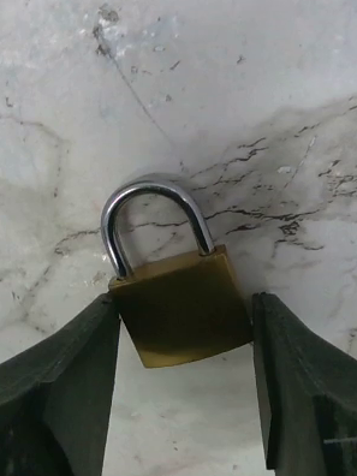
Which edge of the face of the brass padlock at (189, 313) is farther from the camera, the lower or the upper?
Lower.
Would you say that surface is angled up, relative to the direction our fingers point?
Yes.
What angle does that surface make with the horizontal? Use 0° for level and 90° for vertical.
2°.
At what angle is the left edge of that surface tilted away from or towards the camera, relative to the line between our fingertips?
1° away.
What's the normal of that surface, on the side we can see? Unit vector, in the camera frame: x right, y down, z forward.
[-0.08, 0.39, -0.92]
